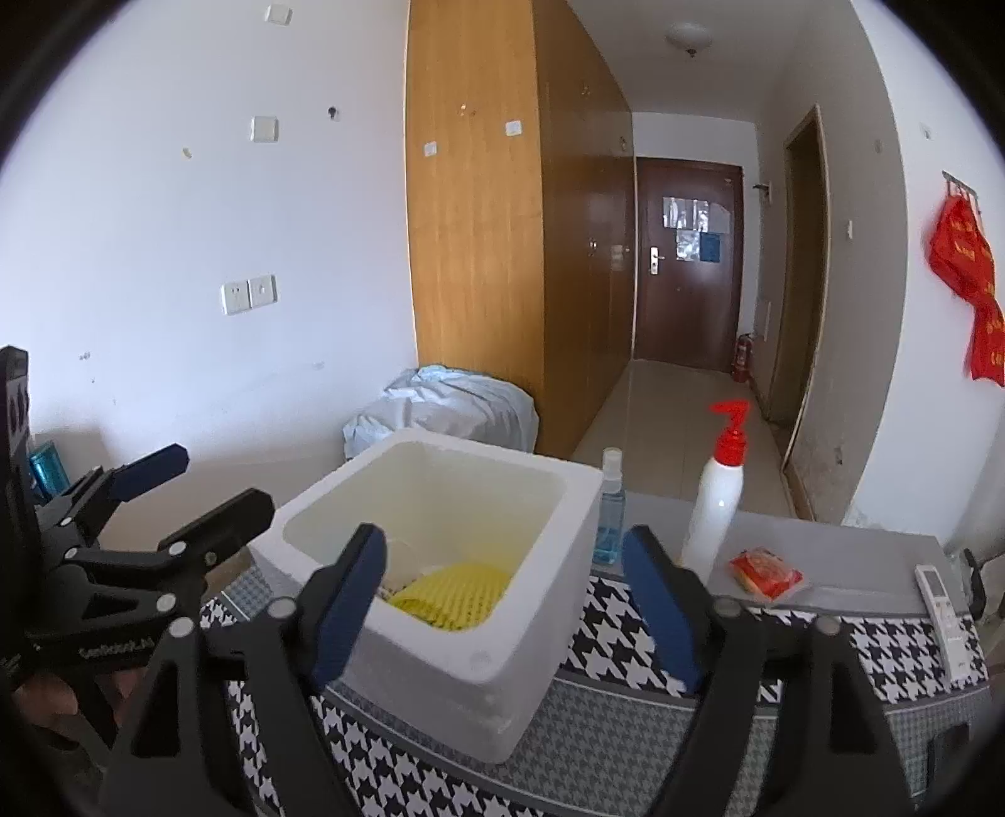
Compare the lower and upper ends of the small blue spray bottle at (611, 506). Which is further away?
The lower end
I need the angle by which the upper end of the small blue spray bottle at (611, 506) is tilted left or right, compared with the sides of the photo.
3° right
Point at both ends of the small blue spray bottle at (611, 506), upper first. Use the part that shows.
(614, 447) and (607, 566)
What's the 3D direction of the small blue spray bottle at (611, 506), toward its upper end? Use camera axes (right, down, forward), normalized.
(-0.10, -0.94, -0.34)
